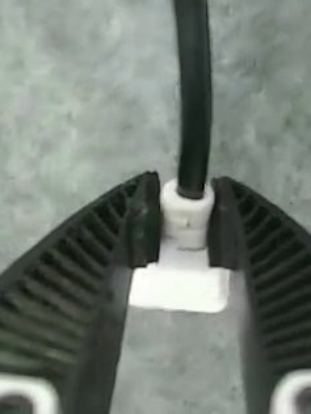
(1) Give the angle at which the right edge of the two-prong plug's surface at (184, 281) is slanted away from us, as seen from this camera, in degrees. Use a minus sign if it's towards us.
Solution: -3
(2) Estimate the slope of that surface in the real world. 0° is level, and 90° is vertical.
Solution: 1 deg
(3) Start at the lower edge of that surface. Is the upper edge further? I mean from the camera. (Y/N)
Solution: N
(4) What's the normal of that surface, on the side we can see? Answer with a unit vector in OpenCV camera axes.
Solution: [-0.09, 0.40, -0.91]
